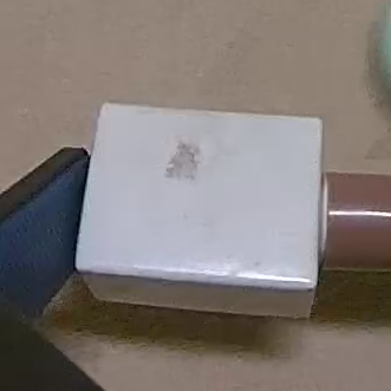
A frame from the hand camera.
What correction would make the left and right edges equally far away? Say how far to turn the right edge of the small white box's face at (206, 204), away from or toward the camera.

Turn it 2 degrees away from the camera.

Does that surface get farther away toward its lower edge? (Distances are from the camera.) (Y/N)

N

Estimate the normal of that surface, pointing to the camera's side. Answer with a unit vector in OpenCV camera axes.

(-0.04, -0.41, -0.91)

